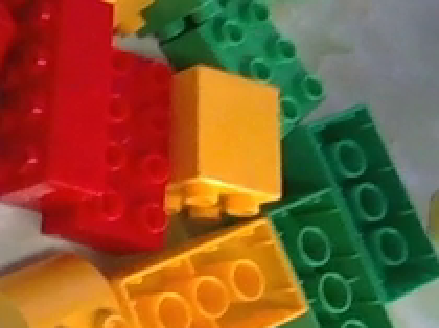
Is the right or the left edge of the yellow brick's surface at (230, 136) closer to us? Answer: left
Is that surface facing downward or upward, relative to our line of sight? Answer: up
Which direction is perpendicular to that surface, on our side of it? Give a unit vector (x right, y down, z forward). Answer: [0.69, -0.24, -0.68]
